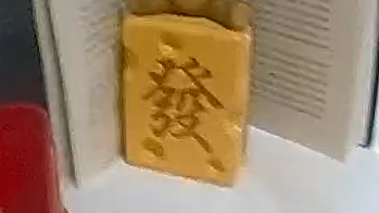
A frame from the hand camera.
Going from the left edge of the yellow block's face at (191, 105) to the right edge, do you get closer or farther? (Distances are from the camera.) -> Closer.
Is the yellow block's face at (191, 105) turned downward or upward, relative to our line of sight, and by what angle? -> Downward by 19°.
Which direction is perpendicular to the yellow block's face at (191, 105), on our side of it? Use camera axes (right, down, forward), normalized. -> x=-0.23, y=0.31, z=-0.92
